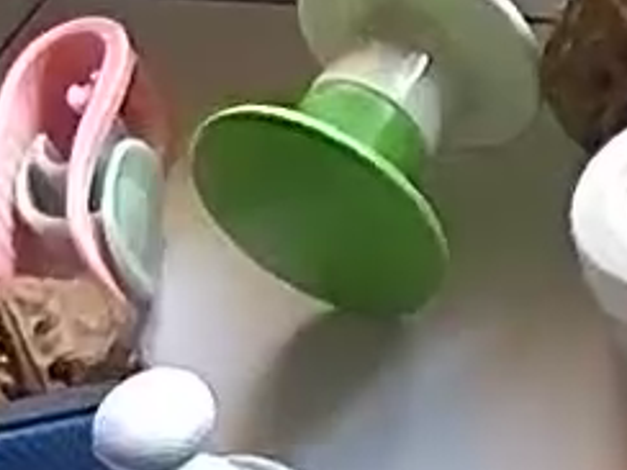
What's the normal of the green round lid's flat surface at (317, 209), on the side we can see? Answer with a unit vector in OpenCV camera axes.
[-0.46, 0.71, -0.53]
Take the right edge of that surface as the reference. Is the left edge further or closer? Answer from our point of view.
Further
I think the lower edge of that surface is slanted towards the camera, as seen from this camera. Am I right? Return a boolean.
False
